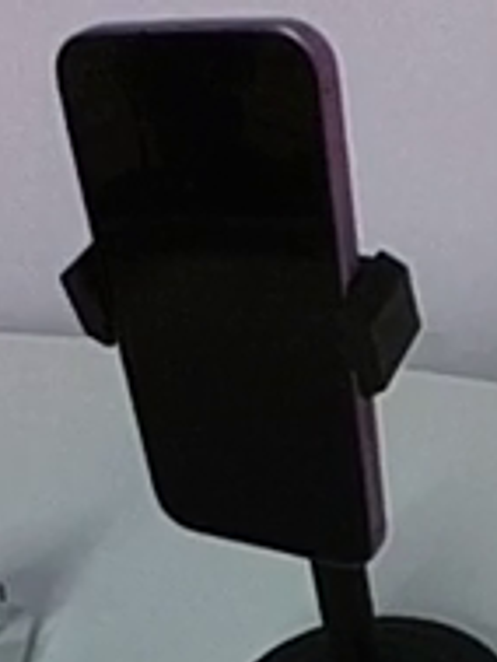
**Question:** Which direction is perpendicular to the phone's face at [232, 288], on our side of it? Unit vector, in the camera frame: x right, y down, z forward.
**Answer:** [-0.53, 0.45, -0.71]

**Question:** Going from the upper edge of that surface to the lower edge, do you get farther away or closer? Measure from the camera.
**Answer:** farther away

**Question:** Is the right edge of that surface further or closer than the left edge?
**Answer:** closer

